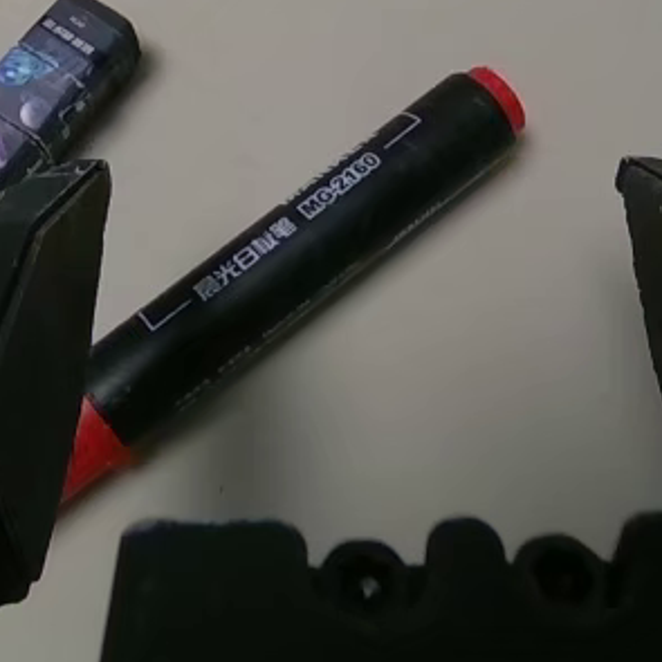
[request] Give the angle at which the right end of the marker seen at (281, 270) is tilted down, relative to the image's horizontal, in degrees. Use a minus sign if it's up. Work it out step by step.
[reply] Ends: right (510, 88); left (38, 464)
Result: -39
